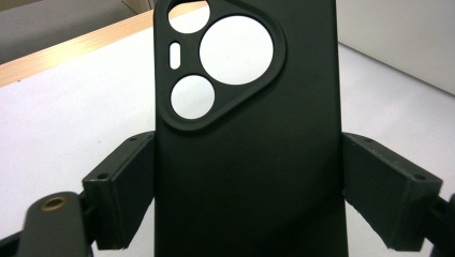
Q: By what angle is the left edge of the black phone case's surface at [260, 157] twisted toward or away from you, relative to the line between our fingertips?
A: 1 deg away from me
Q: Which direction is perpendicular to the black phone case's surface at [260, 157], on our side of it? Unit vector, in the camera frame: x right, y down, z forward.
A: x=-0.02, y=0.02, z=-1.00
